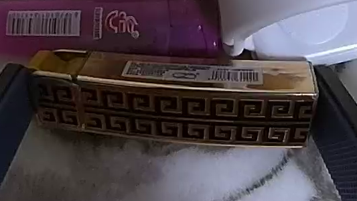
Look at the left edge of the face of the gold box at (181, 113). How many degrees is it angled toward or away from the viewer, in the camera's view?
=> 10 degrees away from the viewer
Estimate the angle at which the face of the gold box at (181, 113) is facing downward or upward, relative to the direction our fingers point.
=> 3 degrees downward
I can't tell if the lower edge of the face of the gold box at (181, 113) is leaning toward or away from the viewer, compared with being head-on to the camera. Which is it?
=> away from the viewer
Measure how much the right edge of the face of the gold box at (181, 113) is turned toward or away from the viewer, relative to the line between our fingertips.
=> 10 degrees toward the viewer
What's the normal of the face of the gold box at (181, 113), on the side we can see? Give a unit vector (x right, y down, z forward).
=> x=-0.14, y=0.60, z=-0.79
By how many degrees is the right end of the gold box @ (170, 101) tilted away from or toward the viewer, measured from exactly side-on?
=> 8 degrees toward the viewer
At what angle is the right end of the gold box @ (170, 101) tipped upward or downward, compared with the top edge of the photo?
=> 6 degrees downward
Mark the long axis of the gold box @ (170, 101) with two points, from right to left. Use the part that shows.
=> (316, 110) and (26, 80)
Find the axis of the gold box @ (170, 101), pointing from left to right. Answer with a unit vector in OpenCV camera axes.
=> x=0.99, y=0.10, z=-0.10
